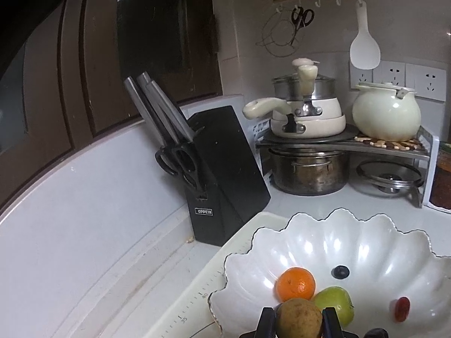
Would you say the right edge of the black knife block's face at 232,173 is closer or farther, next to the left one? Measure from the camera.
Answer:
farther
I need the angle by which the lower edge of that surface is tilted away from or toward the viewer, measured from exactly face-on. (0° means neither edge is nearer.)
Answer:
away from the viewer by 3 degrees
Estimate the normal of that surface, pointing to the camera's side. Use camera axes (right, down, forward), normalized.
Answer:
x=0.76, y=0.02, z=-0.65
